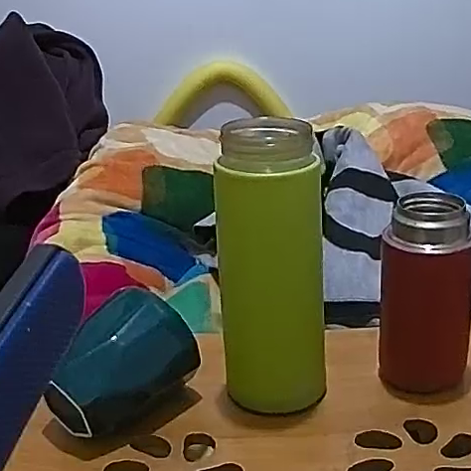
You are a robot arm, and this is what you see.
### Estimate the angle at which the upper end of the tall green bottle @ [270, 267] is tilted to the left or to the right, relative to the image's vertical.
2 deg to the left

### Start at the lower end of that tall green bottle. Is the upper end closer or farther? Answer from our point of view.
Closer

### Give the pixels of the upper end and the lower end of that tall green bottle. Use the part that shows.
[267, 116] and [276, 416]

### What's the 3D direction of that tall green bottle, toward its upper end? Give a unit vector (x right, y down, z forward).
[-0.03, -0.93, -0.36]

